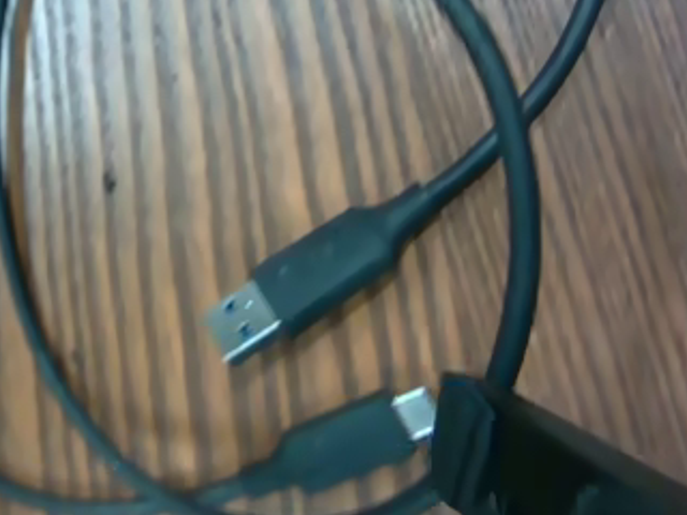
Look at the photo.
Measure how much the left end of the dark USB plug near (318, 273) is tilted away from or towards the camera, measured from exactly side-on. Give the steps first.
Ends: left (215, 346); right (426, 198)
Axis, right to left (right, down, forward): [-0.80, 0.59, -0.04]
Result: 0 degrees
